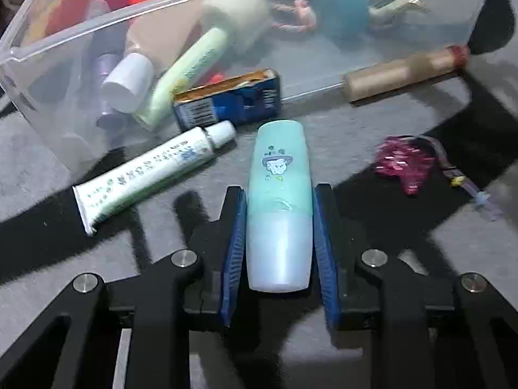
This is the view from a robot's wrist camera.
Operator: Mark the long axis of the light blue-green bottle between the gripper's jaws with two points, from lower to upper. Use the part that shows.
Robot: (278, 292) and (279, 120)
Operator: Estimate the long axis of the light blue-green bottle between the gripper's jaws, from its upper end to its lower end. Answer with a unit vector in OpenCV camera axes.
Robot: (-0.04, 0.89, -0.45)
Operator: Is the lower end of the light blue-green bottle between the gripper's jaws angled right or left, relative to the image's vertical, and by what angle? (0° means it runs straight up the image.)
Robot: 0 degrees.
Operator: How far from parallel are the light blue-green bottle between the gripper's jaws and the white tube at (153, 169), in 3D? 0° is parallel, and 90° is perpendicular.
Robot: 57 degrees.
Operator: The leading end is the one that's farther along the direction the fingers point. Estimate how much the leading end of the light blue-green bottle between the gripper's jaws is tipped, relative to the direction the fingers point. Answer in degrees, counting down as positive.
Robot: -33
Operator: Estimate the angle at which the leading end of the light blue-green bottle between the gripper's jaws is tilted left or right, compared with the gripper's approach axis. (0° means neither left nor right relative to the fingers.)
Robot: 0 degrees.
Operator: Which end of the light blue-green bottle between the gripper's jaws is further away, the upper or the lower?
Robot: The upper end.
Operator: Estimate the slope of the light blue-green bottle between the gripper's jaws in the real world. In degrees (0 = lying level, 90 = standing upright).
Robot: 0 degrees.
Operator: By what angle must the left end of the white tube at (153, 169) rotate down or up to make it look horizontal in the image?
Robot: Turn it 29 degrees up.
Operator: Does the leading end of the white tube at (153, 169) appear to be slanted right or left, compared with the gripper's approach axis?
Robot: Right.
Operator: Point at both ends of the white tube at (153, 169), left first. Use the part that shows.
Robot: (75, 213) and (232, 125)
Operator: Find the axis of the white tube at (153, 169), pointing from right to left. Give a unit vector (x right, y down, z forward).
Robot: (-0.85, 0.52, -0.11)
